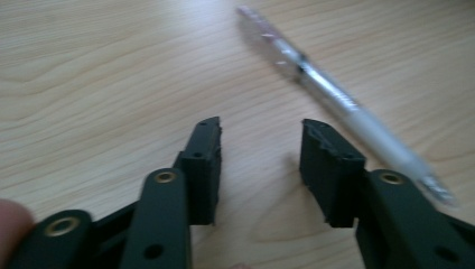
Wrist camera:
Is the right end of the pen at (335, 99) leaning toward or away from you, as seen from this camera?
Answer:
toward me
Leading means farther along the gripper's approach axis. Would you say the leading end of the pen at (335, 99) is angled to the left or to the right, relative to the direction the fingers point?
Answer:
to the left
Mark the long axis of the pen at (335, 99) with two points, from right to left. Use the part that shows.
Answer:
(453, 208) and (237, 9)
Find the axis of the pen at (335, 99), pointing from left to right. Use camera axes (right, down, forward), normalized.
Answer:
(0.58, 0.72, -0.38)
